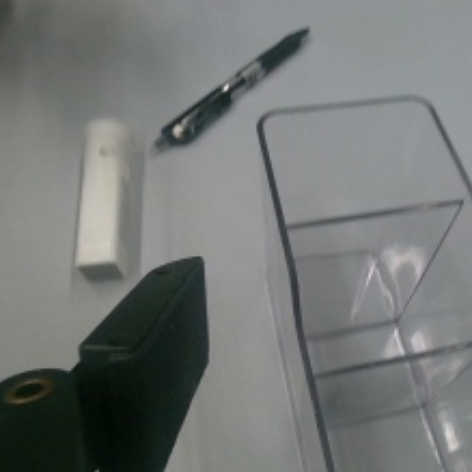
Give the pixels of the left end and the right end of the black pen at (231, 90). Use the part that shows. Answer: (157, 149) and (307, 30)
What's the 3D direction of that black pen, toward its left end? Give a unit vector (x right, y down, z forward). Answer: x=-0.65, y=0.66, z=-0.38
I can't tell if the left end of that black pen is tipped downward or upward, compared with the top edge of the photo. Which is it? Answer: Down.
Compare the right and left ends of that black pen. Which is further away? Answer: The right end.
